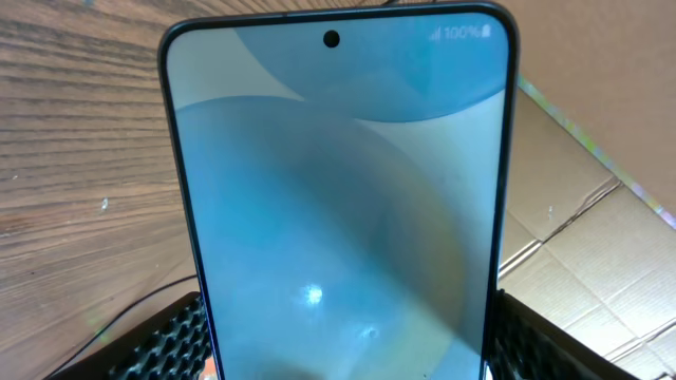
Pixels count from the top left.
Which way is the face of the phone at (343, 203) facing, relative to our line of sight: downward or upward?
downward
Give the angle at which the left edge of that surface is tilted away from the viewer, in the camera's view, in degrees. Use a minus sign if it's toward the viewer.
2
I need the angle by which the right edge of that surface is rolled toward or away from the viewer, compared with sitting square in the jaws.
2° toward the viewer
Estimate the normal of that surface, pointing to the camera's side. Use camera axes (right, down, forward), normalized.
(-0.04, 0.33, -0.94)
